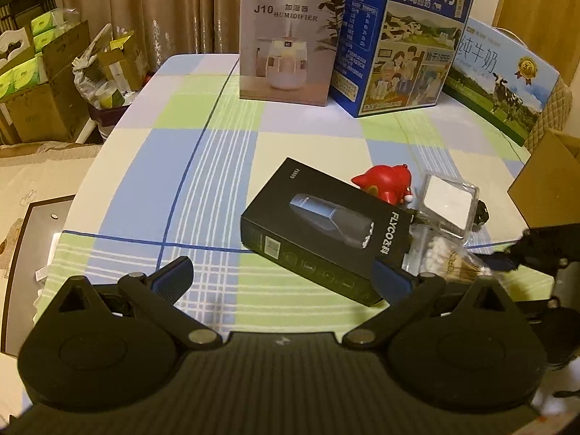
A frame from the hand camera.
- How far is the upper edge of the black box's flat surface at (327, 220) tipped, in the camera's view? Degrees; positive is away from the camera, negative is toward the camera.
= 34
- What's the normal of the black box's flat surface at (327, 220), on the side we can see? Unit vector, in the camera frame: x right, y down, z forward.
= (0.11, -0.55, -0.83)
